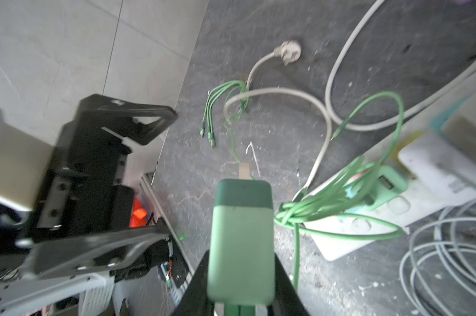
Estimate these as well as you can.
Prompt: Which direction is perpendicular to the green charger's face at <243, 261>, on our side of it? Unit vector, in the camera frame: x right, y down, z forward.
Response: [0.04, -0.32, -0.95]

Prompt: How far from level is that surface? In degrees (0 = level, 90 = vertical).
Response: 45°

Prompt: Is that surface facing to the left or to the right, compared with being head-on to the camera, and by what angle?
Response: 4° right

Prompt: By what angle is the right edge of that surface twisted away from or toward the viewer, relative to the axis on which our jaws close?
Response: 3° away

